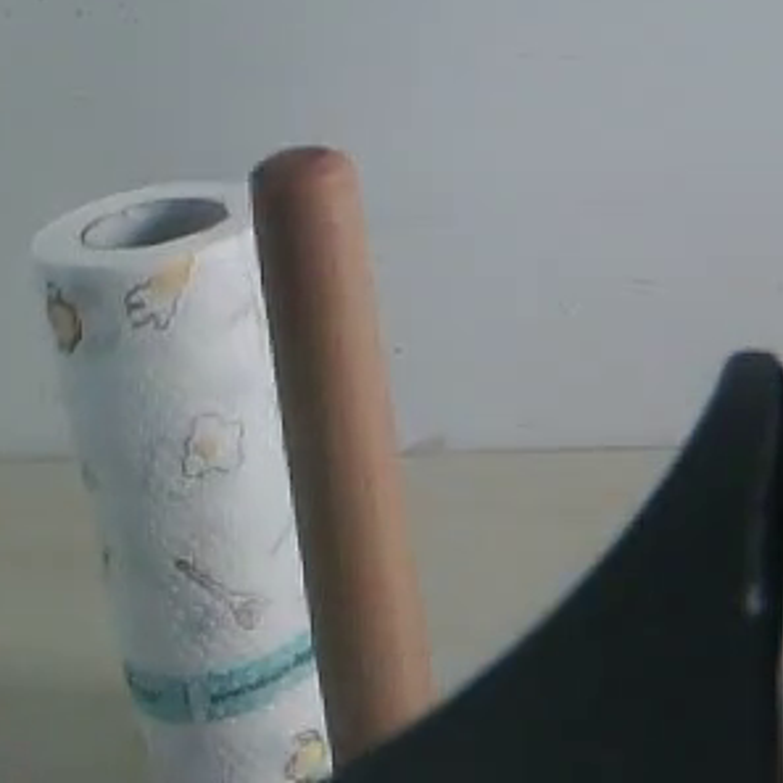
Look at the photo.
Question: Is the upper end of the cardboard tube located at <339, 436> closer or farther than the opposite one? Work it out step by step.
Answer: Ends: upper <295, 148>; lower <386, 749>
Axis, lower to upper (right, down, forward): (-0.15, -0.87, -0.46)
Result: Closer

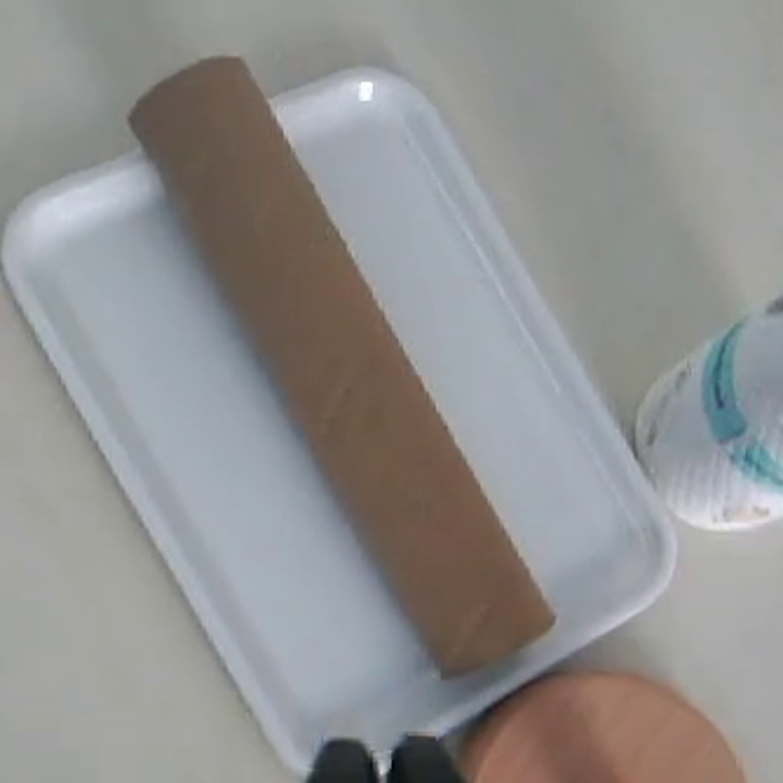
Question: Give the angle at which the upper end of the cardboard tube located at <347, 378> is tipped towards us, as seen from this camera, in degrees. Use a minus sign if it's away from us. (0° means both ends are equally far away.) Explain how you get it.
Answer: Ends: upper <178, 73>; lower <503, 658>
Axis, lower to upper (right, down, forward): (-0.49, -0.87, 0.09)
Result: -7

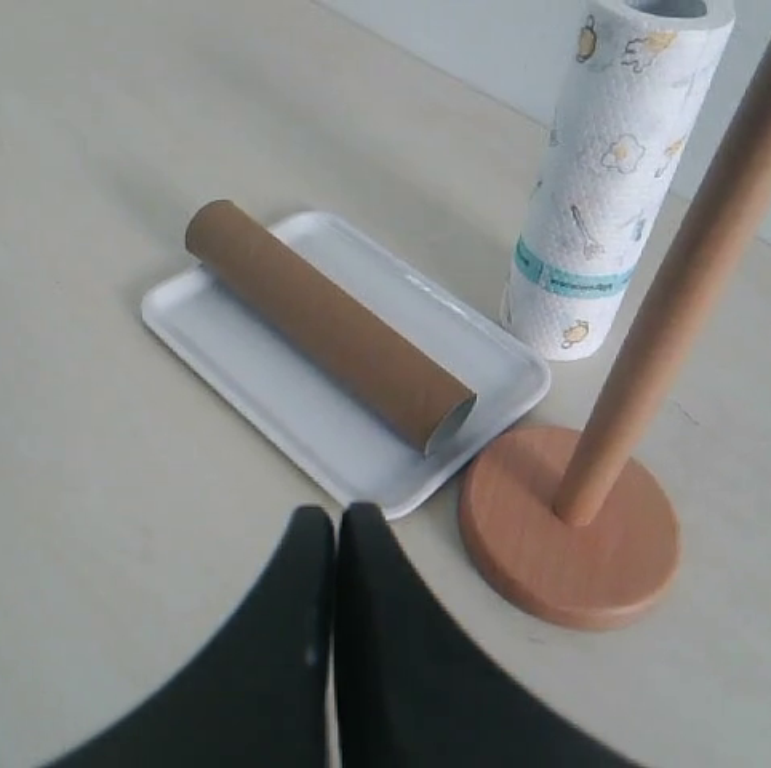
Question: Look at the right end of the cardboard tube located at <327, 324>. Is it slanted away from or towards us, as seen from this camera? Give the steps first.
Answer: Ends: right <455, 433>; left <197, 213>
Axis, left to right (right, down, forward): (0.71, 0.61, -0.37)
Result: Towards

